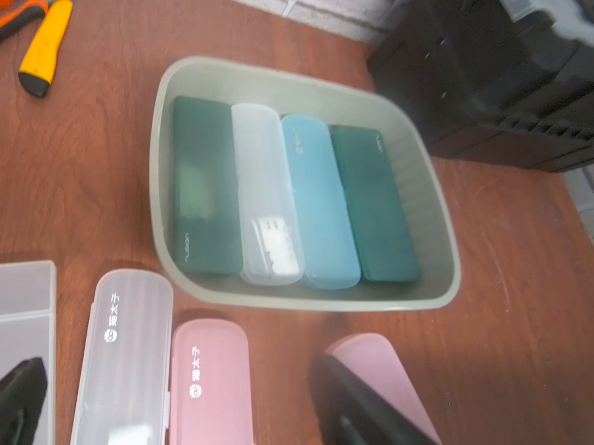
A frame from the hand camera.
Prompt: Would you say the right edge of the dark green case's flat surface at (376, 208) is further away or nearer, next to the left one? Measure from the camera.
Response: Further away

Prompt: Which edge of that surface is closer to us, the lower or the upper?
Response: Lower

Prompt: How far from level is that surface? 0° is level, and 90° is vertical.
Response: 4 deg

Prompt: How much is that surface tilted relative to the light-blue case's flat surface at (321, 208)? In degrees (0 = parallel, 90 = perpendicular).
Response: 2 deg

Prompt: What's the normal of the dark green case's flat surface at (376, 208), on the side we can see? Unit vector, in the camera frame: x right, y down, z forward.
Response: [0.51, -0.29, -0.81]

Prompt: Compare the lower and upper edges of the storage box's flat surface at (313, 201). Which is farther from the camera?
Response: Upper

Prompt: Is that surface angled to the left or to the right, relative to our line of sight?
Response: Right

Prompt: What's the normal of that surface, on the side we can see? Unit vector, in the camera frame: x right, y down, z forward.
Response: [0.48, -0.30, -0.82]

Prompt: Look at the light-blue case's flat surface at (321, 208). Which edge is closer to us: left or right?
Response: Left

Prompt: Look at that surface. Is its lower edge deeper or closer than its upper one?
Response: Closer

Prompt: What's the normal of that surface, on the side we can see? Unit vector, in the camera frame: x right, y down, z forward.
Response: [0.53, -0.29, -0.80]

